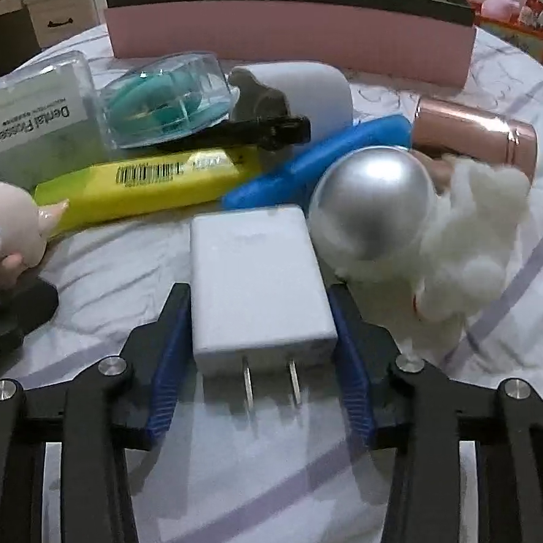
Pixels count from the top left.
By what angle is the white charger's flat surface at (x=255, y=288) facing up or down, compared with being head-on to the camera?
up by 35 degrees
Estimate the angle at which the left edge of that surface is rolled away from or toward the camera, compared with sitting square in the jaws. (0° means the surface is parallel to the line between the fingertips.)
away by 3 degrees
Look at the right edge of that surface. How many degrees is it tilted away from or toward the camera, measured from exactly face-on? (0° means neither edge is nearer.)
toward by 3 degrees
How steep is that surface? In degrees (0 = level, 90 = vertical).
3 degrees
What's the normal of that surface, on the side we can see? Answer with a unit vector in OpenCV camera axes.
[-0.02, -0.62, -0.79]
